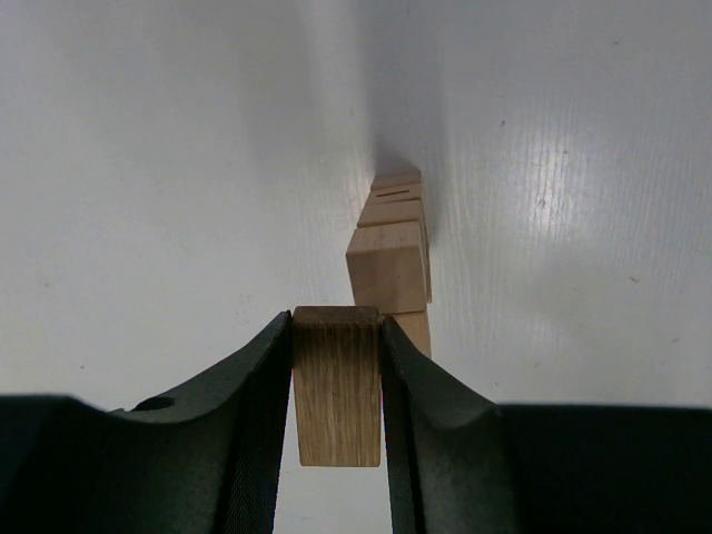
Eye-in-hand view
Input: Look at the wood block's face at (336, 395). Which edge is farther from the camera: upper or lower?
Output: The lower edge
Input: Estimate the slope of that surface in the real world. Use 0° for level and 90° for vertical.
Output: 9 degrees
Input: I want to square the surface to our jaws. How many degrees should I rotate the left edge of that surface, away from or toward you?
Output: Turn it 1 degree away from me
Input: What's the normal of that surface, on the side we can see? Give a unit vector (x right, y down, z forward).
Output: [0.01, 0.35, -0.94]
